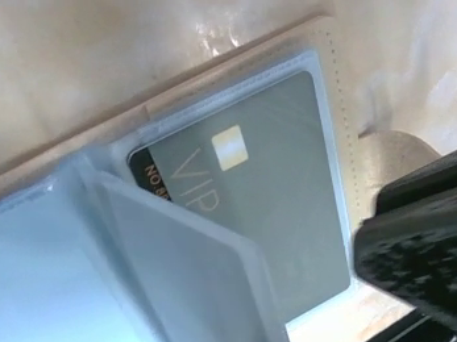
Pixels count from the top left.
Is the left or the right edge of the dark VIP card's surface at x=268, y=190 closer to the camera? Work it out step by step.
Normal (right, down, forward): [0.41, 0.37, -0.83]
Result: left

